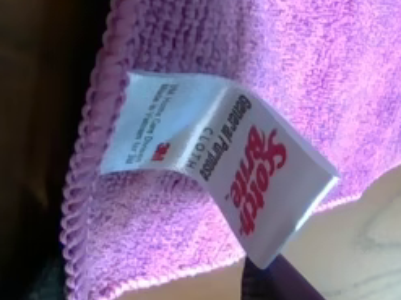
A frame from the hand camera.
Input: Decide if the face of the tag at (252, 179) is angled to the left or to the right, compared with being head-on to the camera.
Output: left
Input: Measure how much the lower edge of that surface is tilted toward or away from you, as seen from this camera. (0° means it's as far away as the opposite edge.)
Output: 6 degrees toward
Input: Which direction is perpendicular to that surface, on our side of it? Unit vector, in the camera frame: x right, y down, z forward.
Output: (-0.75, -0.12, -0.65)
